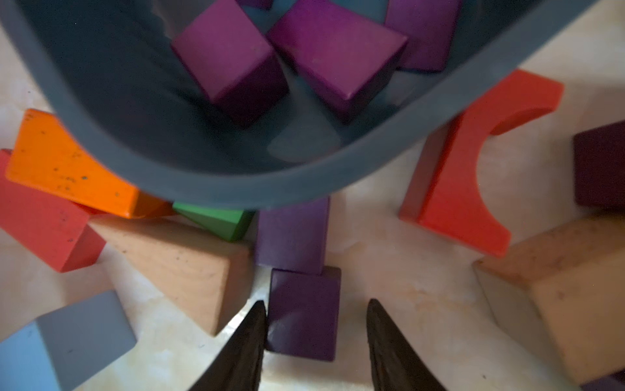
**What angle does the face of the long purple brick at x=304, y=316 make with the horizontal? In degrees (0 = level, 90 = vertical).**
0°

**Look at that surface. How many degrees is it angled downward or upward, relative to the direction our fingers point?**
up by 31°

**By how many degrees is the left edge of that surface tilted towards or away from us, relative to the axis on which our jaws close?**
away by 5°

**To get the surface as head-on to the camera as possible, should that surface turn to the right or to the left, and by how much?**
turn it right by 8°

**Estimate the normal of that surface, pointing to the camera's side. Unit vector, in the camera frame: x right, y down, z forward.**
x=-0.09, y=-0.05, z=-0.99

